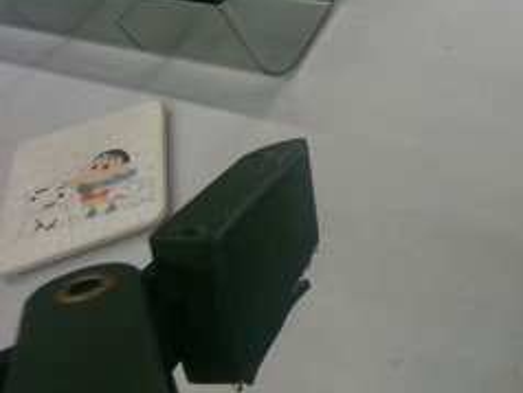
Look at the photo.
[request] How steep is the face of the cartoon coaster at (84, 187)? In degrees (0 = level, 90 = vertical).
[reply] 0 degrees
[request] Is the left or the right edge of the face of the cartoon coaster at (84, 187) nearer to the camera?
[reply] Right
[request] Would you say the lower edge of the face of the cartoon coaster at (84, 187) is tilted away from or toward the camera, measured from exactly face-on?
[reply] Toward
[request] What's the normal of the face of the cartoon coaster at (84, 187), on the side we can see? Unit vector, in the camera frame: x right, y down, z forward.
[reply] x=-0.43, y=-0.46, z=-0.78
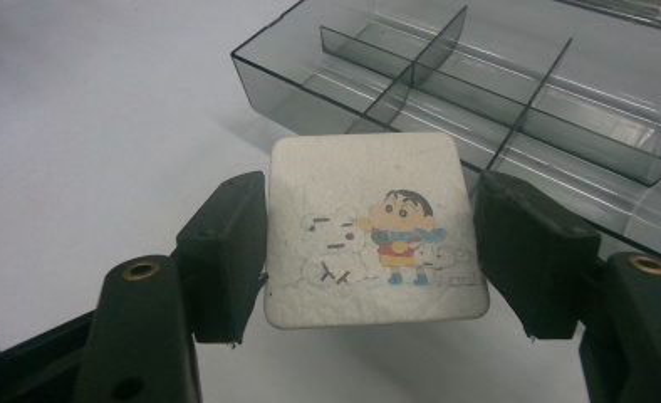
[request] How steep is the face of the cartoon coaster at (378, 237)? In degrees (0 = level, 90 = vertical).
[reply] 8 degrees
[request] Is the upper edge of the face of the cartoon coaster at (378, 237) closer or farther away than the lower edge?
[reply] Farther away
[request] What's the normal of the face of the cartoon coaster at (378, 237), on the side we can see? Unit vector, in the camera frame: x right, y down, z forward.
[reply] x=-0.02, y=-0.43, z=-0.90
